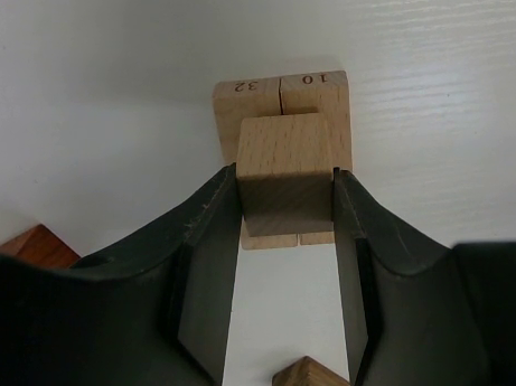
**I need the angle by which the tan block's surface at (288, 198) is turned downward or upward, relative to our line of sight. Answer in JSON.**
{"direction": "down", "degrees": 43}

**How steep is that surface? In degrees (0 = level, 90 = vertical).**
5°

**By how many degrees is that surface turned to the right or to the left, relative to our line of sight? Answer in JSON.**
{"direction": "left", "degrees": 1}

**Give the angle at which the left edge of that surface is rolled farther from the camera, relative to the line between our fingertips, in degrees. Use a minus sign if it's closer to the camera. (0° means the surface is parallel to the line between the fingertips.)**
-1

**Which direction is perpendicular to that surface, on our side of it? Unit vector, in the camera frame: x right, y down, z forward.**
[-0.07, 0.68, -0.73]

